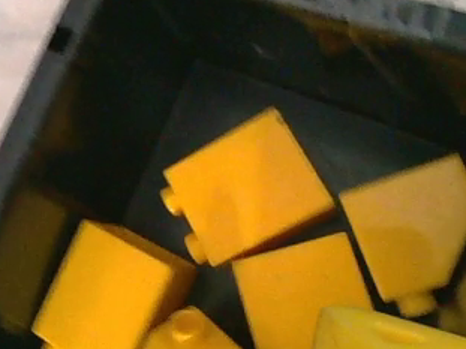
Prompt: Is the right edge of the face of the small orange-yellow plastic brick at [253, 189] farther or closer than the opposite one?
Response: Closer.

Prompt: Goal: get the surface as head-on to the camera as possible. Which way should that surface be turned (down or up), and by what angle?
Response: Turn it 6 deg down.

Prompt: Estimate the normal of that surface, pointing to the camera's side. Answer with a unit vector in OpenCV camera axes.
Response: (-0.20, -0.13, -0.97)

